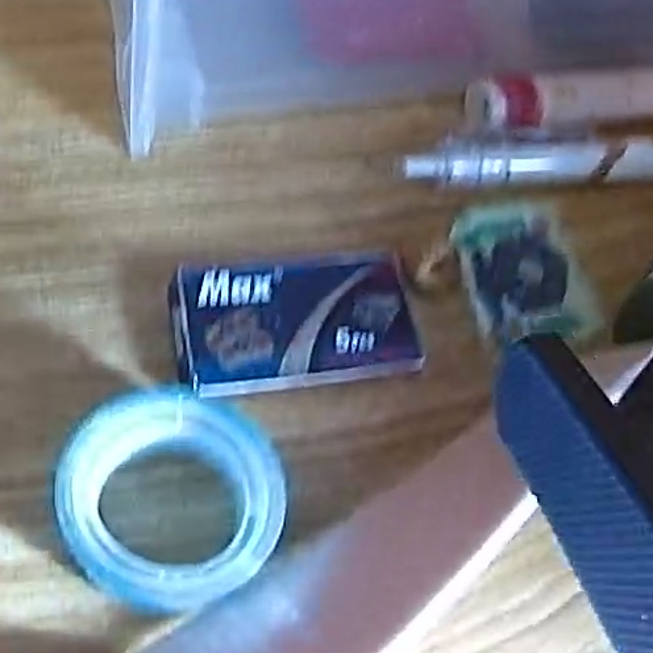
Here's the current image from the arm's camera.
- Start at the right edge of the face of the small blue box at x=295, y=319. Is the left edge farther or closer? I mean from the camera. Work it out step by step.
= Normal (right, down, forward): [0.23, -0.43, -0.88]
Result: Closer.
